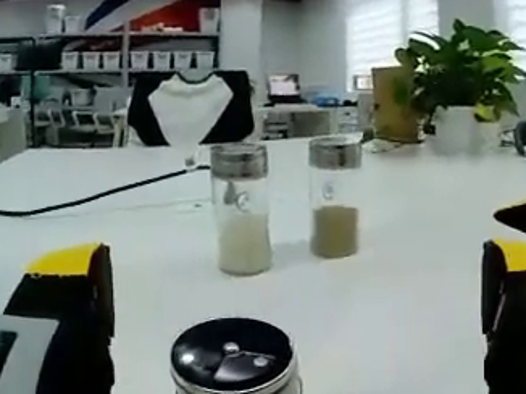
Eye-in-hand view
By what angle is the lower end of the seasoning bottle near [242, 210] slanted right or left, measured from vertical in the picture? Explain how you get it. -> Ends: lower [246, 275]; upper [239, 144]
Result: right by 3 deg
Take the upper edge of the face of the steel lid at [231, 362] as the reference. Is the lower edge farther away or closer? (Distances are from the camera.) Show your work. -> Normal (right, down, forward): (-0.02, -0.95, -0.31)
Result: closer
